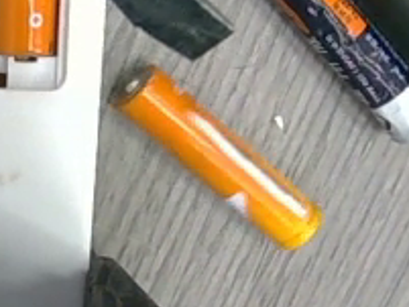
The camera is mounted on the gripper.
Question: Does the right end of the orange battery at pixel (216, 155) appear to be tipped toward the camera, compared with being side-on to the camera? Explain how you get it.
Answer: Ends: right (312, 236); left (124, 77)
Axis, left to right (right, down, forward): (0.71, 0.61, 0.35)
Result: No

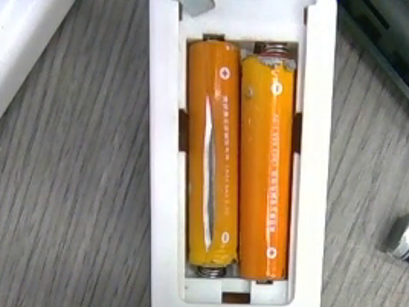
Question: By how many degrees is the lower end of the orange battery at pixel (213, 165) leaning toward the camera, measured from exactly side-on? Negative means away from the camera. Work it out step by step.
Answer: Ends: lower (215, 277); upper (211, 40)
Axis, upper to lower (right, down, forward): (0.01, 0.99, -0.11)
Result: 5

